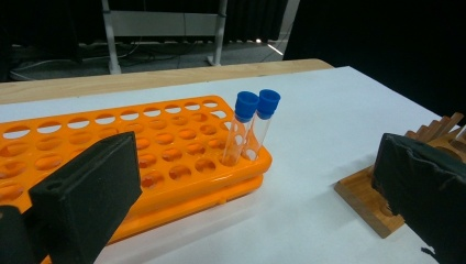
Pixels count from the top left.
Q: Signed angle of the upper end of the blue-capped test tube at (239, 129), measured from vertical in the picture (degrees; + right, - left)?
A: 17
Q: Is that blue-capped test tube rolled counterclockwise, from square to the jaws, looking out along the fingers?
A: No
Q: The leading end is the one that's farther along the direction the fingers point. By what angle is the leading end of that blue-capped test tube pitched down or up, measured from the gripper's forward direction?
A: Down by 64°
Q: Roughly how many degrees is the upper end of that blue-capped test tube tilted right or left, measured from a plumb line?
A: Right by 3°
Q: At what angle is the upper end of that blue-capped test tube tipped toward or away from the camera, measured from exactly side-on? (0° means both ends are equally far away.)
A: Toward by 43°
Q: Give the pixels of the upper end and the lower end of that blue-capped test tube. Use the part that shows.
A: (250, 92) and (228, 165)
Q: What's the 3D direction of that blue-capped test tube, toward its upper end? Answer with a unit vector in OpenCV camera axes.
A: (0.20, -0.71, -0.68)
